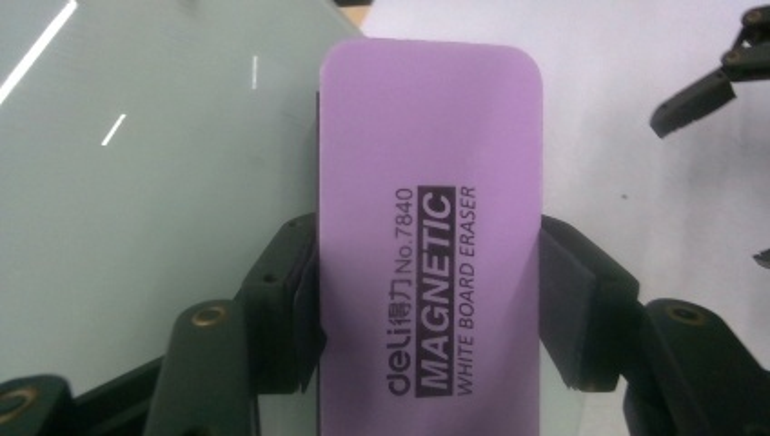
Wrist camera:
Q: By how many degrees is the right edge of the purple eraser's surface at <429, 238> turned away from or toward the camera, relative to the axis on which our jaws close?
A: 5 degrees away
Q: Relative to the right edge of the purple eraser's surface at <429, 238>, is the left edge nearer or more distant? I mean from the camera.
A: nearer
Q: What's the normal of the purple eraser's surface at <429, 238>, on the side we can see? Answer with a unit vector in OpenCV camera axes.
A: (0.08, -0.02, -1.00)
